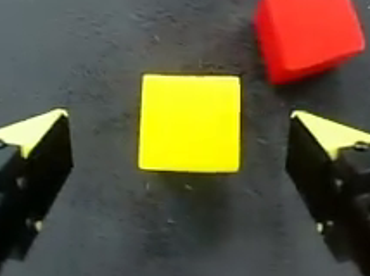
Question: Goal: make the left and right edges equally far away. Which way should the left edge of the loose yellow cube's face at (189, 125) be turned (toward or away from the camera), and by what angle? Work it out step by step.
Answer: Normal (right, down, forward): (-0.04, -0.06, -1.00)
Result: turn it 1° toward the camera

